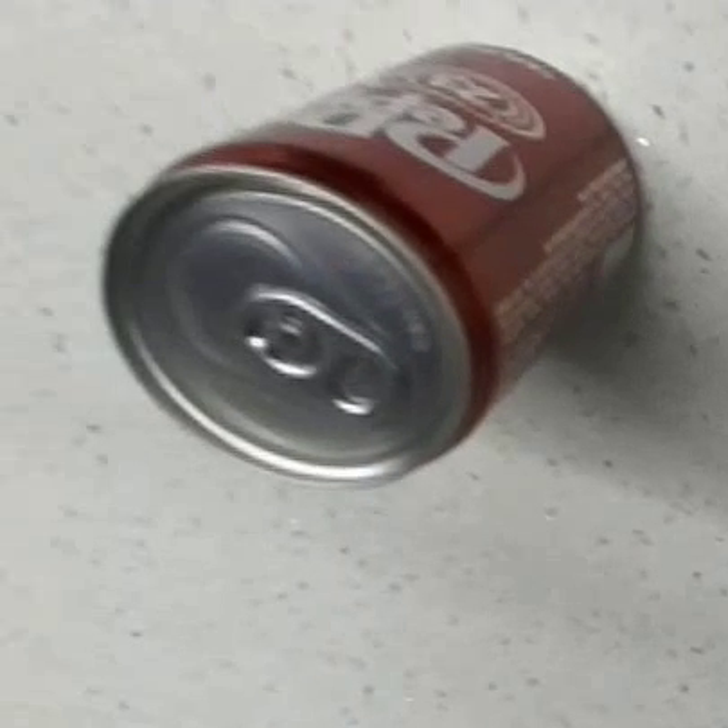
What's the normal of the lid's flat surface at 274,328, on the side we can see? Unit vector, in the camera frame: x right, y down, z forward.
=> (-0.36, 0.35, -0.86)
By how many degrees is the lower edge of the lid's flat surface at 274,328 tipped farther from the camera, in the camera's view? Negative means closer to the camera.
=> 21
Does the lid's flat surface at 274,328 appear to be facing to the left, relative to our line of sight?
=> yes
